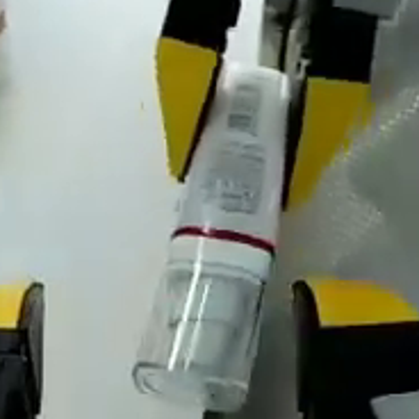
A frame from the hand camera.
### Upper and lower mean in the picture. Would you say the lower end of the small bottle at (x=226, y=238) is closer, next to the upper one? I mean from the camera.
Yep

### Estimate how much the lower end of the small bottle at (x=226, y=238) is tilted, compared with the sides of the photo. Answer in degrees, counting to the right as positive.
-12

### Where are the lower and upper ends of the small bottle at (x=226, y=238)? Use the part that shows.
(x=187, y=405) and (x=256, y=66)

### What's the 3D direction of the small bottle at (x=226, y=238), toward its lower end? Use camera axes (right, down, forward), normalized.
x=-0.18, y=0.79, z=-0.59

